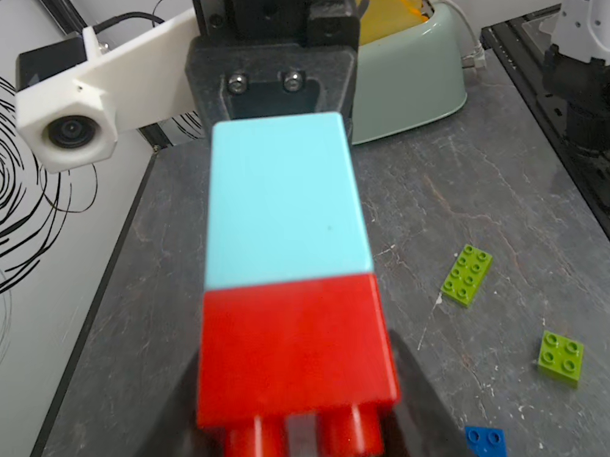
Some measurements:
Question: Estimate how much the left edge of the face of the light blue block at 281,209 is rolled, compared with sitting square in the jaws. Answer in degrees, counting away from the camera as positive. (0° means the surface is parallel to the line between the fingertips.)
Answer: 1

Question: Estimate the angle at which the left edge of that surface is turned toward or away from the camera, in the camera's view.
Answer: 4 degrees away

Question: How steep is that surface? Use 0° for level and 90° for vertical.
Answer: 22 degrees

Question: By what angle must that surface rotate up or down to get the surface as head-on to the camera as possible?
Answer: turn it 29 degrees down

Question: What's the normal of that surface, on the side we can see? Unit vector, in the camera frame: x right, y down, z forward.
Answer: [-0.01, -0.44, -0.90]

